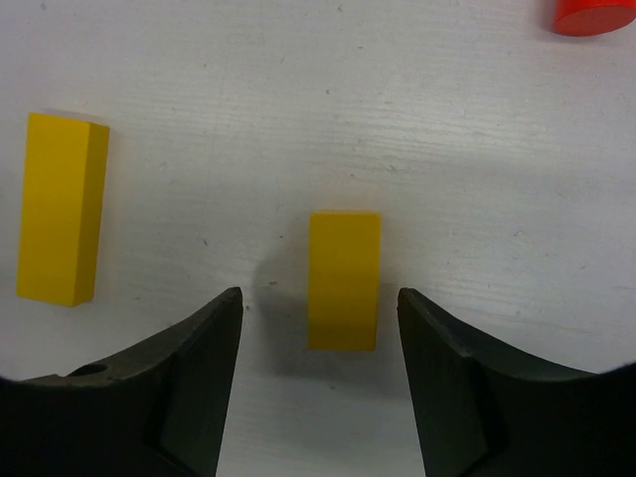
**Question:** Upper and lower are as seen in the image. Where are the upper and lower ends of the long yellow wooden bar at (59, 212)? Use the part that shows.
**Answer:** (69, 117) and (50, 306)

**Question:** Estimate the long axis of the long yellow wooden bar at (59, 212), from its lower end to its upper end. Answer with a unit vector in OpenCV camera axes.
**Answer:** x=0.21, y=-0.97, z=-0.15

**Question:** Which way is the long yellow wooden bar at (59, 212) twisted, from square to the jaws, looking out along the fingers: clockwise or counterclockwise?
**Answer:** Clockwise

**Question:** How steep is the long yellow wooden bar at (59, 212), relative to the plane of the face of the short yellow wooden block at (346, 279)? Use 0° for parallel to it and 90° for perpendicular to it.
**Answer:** 1 deg

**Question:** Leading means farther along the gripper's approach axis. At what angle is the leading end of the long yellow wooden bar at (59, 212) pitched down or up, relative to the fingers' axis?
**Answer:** Up by 49 deg

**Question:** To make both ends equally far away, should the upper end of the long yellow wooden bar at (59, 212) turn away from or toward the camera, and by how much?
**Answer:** Turn it away from the camera by 11 deg

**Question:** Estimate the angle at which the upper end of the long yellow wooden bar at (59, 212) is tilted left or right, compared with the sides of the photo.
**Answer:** Right by 6 deg

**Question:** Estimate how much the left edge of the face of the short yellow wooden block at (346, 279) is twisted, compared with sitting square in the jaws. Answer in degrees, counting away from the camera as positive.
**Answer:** 3

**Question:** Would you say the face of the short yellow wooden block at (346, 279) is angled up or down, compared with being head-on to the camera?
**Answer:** Down

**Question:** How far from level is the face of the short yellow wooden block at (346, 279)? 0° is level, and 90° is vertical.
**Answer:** 1 deg

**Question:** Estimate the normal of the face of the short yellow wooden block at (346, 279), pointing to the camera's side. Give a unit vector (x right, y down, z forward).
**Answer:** x=-0.07, y=0.13, z=-0.99

